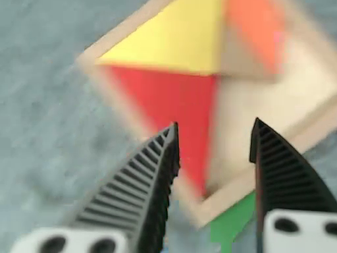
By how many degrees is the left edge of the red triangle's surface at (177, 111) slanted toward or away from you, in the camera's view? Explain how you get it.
Normal (right, down, forward): [-0.23, -0.02, -0.97]
Result: Away from me by 12°

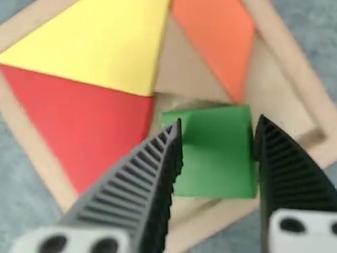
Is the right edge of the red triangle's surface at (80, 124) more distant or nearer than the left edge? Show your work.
Normal (right, down, forward): [-0.22, 0.12, -0.97]
Result: Nearer

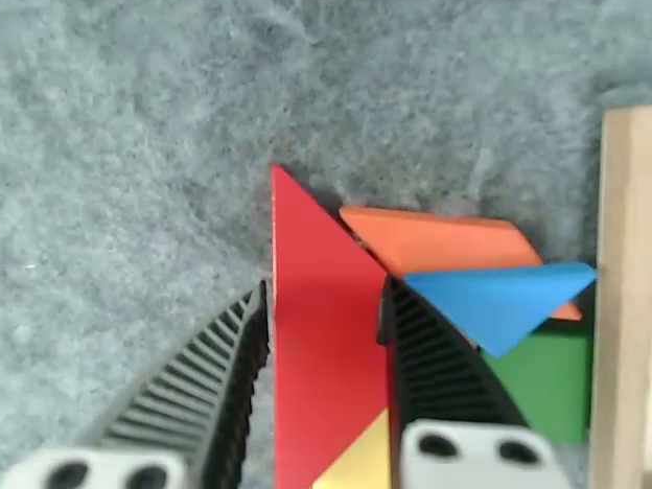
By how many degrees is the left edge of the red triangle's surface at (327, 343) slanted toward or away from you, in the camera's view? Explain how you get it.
Normal (right, down, forward): [0.05, 0.21, -0.98]
Result: Toward me by 3°

